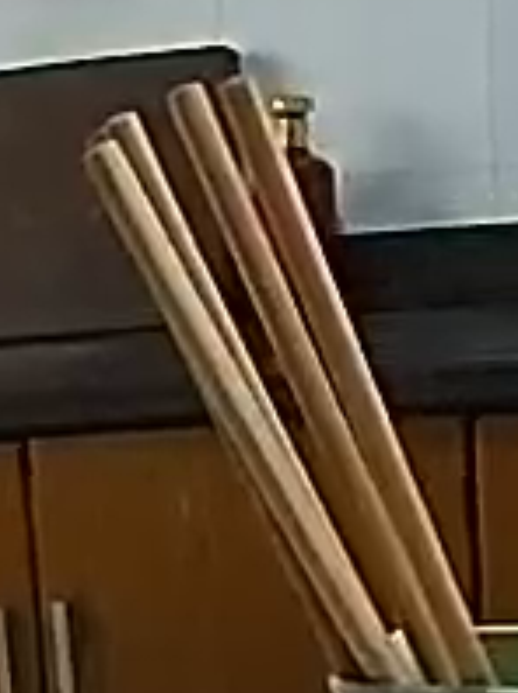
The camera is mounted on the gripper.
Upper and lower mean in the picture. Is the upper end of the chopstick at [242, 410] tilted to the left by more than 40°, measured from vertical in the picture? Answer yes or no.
No.
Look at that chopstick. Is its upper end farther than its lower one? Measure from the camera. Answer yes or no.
No.
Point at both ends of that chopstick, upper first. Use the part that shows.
[100, 125] and [390, 692]
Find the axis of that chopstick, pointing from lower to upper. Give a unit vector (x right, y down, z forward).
[-0.44, -0.87, -0.23]
